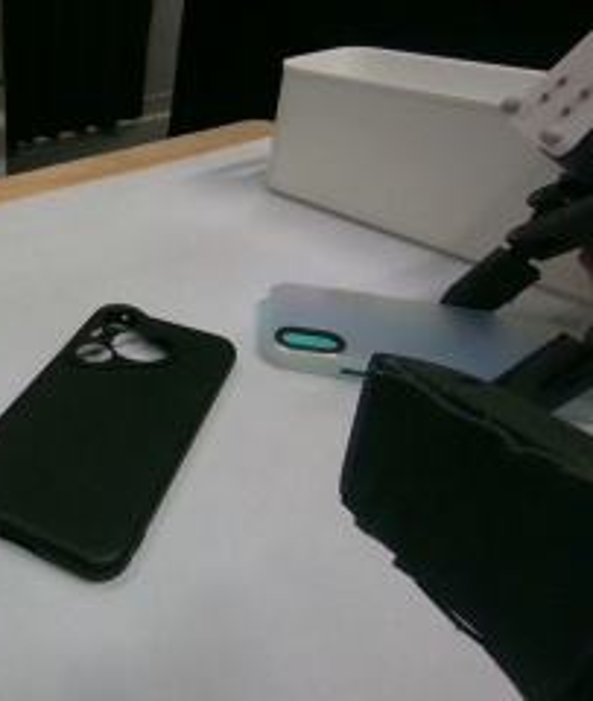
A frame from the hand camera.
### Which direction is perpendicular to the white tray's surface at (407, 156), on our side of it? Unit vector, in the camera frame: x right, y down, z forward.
[-0.59, 0.37, -0.72]

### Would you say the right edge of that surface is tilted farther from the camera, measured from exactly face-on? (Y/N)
N

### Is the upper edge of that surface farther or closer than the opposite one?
closer

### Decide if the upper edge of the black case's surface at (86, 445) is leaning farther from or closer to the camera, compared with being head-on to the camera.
farther

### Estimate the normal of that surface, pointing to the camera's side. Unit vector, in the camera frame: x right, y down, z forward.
[0.25, -0.81, -0.53]

